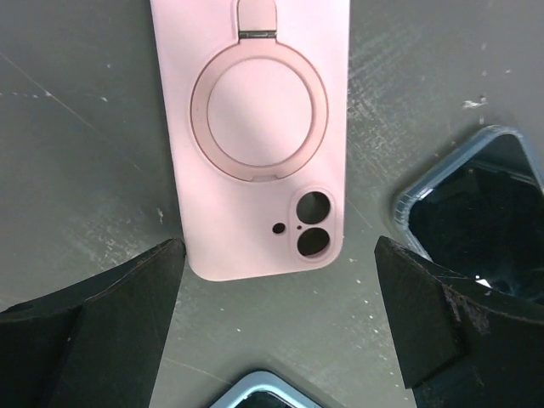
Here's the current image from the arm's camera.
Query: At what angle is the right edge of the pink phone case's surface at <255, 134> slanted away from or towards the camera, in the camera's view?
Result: 7 degrees away.
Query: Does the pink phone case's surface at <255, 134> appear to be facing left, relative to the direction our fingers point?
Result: No.
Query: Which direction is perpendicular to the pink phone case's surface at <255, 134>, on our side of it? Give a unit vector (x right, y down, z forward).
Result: [0.16, 0.32, -0.93]
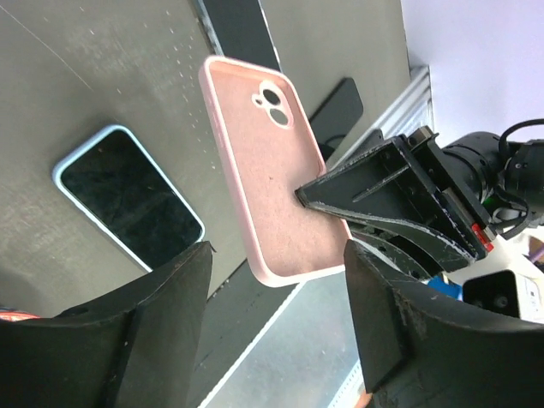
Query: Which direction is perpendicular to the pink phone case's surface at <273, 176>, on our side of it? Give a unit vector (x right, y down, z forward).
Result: [0.53, -0.38, -0.76]
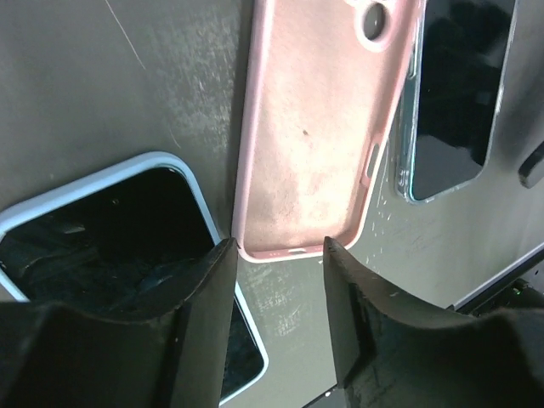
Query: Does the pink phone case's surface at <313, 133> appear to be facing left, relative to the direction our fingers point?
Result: No.
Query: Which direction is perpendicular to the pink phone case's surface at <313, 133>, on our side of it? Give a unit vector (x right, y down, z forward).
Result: [0.45, 0.38, -0.81]
